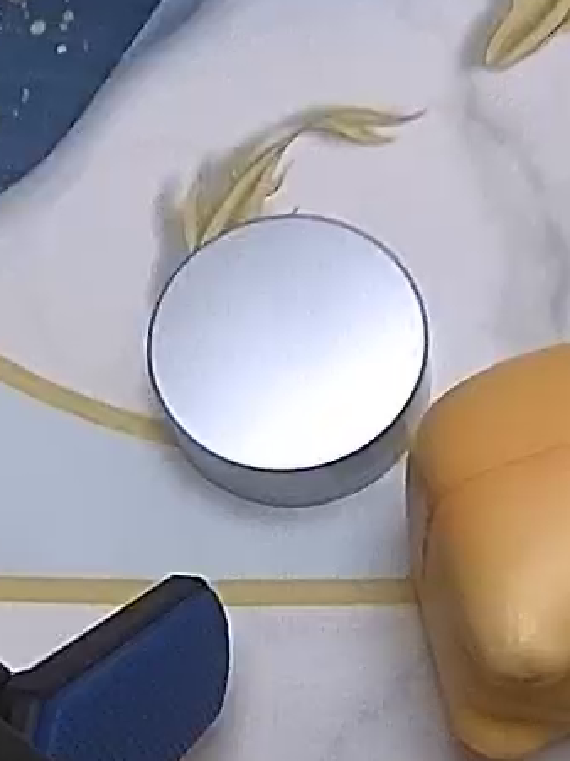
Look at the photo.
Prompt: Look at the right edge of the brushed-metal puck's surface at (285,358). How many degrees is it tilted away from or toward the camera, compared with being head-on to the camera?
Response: toward by 7 degrees

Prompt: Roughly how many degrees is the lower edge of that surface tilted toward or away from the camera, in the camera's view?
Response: toward by 25 degrees

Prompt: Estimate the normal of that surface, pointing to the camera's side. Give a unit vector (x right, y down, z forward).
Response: [-0.12, -0.40, -0.91]

